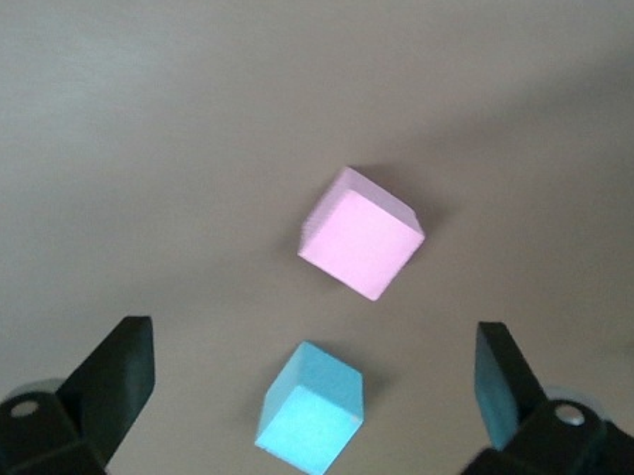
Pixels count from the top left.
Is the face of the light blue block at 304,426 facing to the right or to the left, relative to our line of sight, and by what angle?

3° to the left.

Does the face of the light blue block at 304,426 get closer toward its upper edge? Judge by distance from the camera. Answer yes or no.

Yes.

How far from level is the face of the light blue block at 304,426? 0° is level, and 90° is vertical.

2°.

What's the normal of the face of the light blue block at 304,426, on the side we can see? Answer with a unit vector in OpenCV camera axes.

x=-0.03, y=0.35, z=-0.94

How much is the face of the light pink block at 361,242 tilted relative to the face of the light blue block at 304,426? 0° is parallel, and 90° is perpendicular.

1°.

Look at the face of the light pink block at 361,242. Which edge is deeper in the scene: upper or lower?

The lower edge.

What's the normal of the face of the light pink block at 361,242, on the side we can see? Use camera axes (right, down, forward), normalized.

x=-0.04, y=0.36, z=-0.93

